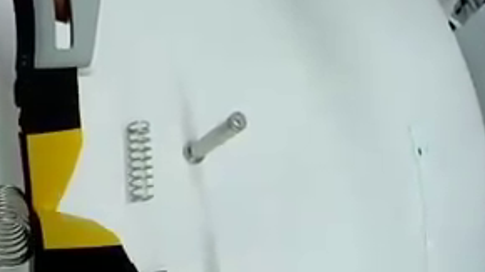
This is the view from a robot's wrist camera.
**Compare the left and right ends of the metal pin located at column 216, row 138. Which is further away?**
left

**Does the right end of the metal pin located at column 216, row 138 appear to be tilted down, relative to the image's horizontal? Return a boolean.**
false

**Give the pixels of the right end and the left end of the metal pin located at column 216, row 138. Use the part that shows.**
column 245, row 116 and column 186, row 158

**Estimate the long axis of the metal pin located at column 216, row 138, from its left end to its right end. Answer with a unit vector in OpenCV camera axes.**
[0.57, -0.34, -0.75]

